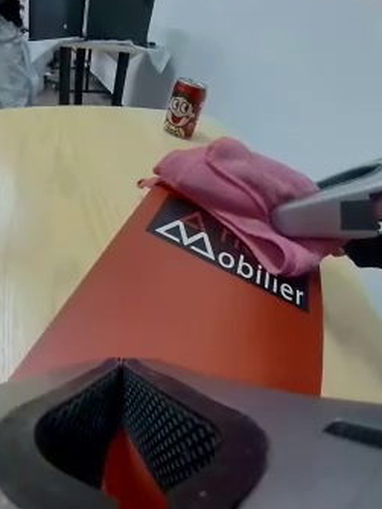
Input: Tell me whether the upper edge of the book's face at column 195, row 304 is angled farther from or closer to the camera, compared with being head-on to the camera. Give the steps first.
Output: Normal (right, down, forward): x=0.37, y=-0.57, z=-0.73
Result: farther
